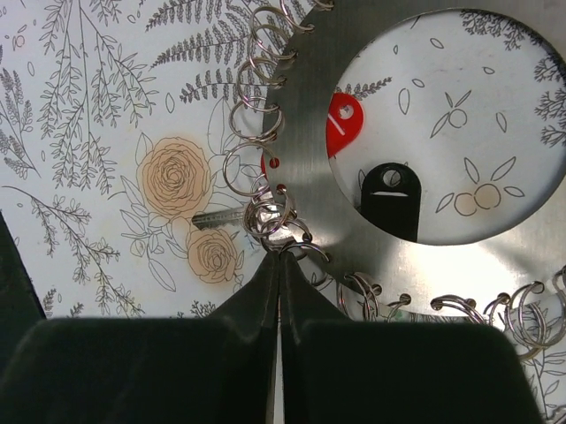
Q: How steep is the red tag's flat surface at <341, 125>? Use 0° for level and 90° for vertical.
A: 4°
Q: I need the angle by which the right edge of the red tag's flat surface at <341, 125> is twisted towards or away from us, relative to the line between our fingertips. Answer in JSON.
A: {"direction": "towards", "degrees": 13}
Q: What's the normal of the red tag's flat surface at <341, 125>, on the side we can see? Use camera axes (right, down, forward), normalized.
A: x=-0.23, y=0.05, z=-0.97
